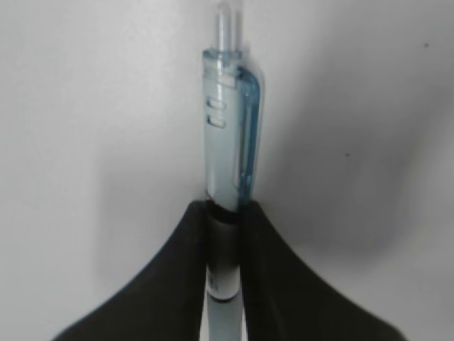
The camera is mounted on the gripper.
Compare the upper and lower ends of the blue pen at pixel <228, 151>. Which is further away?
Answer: Lower.
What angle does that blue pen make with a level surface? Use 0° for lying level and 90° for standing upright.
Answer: 4°.
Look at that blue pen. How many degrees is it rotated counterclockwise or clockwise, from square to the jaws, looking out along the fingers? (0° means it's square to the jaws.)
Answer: 0°.
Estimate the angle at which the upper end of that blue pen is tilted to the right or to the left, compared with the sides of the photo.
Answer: Right by 1°.
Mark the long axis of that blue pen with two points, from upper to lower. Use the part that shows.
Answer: <230, 0> and <225, 300>
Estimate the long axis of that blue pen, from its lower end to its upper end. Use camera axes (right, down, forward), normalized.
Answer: x=0.01, y=-0.90, z=-0.43
